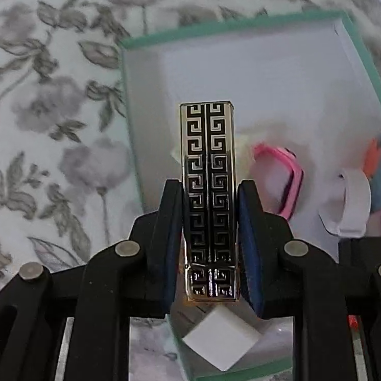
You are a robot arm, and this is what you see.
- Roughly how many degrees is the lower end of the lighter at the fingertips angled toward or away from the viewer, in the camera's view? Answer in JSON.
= {"direction": "away", "degrees": 4}
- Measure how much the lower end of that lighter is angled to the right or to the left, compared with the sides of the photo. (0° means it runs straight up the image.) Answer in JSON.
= {"direction": "right", "degrees": 3}
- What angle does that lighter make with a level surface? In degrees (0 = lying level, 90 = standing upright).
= 9°
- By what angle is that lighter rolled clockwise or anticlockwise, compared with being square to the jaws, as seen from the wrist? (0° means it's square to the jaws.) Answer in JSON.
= {"direction": "anticlockwise", "degrees": 3}
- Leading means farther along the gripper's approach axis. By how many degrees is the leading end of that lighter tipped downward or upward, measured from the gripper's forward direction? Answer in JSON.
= {"direction": "up", "degrees": 61}
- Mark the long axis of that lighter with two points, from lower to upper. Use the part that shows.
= [213, 305] and [203, 101]
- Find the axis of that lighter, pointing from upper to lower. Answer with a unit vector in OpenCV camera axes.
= [0.04, 1.00, 0.01]
